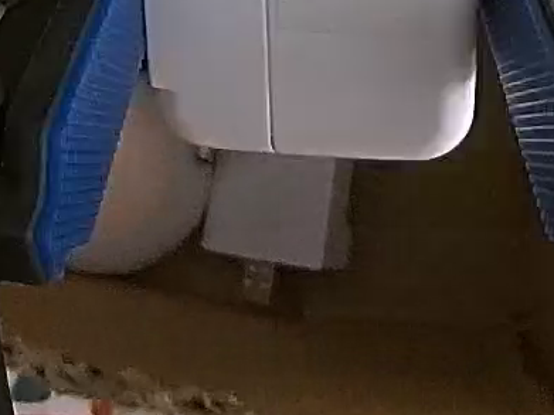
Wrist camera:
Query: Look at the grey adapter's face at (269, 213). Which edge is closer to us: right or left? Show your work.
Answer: Normal (right, down, forward): [-0.19, 0.00, -0.98]
Result: right
